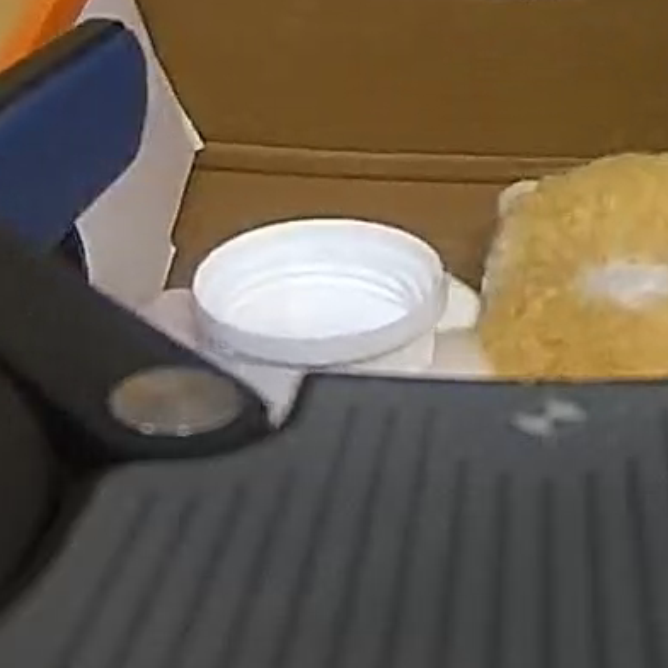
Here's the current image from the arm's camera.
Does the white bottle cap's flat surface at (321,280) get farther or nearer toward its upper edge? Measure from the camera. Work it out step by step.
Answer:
Normal (right, down, forward): (-0.10, -0.80, -0.59)
Result: farther
